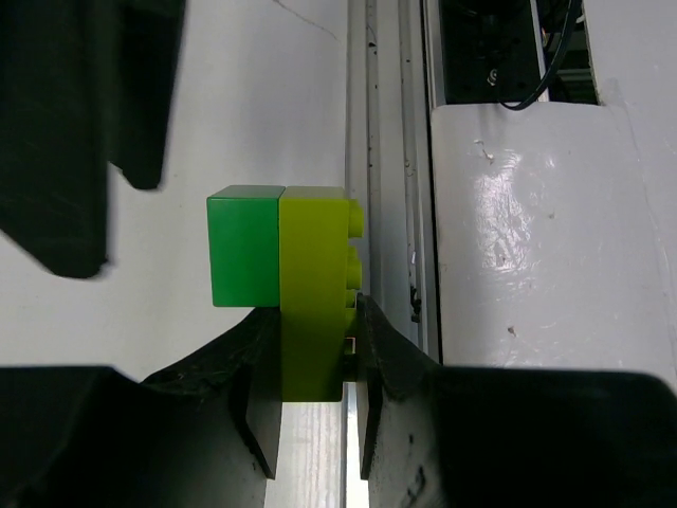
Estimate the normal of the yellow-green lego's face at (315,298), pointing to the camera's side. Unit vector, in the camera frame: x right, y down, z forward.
[0.07, 0.26, -0.96]

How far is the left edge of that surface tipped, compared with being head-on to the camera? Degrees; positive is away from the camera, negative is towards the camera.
-1

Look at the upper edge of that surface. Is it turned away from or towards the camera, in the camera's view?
Towards the camera

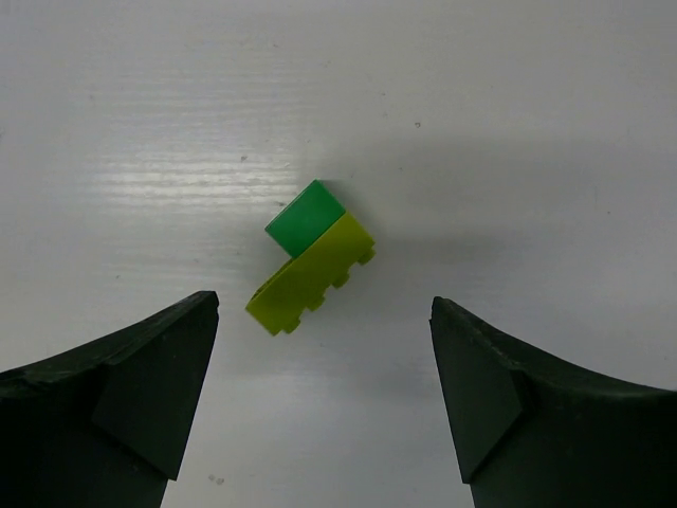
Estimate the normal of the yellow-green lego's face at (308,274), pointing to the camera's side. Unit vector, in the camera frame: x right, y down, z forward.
[0.02, 0.16, -0.99]

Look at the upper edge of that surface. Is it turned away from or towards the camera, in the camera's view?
Towards the camera

